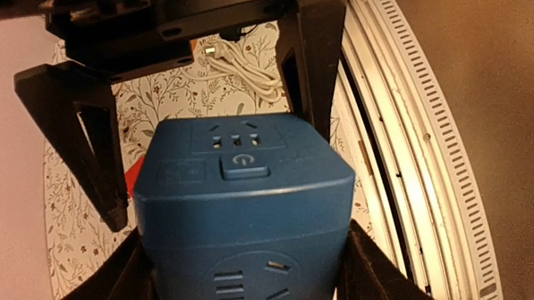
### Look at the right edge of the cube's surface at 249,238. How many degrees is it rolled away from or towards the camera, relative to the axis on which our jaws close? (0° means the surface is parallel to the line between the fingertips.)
away from the camera by 9°

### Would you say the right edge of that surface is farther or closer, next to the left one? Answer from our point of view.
farther

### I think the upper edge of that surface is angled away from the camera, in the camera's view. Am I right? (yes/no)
no

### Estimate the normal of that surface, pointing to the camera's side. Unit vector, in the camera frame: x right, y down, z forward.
[0.21, 0.39, -0.90]

